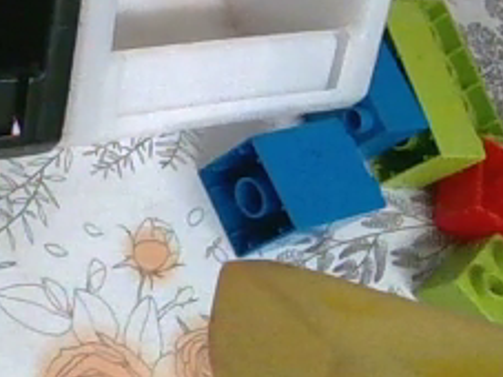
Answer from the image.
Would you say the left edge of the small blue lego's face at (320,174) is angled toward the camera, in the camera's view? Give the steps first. Normal (right, down, forward): [0.57, -0.36, -0.74]
Result: Yep.
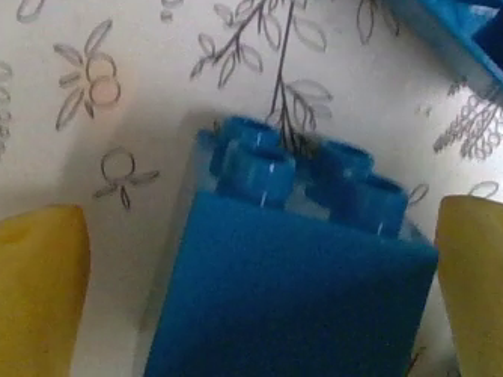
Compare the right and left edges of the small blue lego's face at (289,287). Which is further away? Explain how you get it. Normal (right, down, forward): [0.08, 0.33, -0.94]
Result: Right.
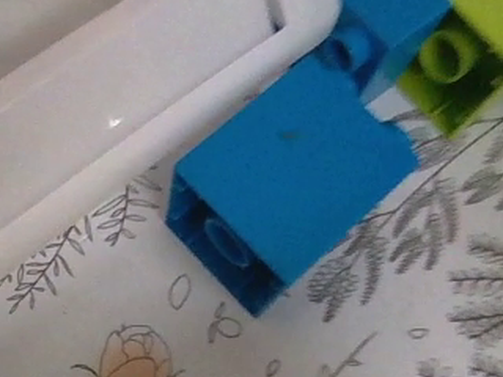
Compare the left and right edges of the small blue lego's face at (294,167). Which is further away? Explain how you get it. Normal (right, down, forward): [0.19, -0.39, -0.90]
Result: Right.
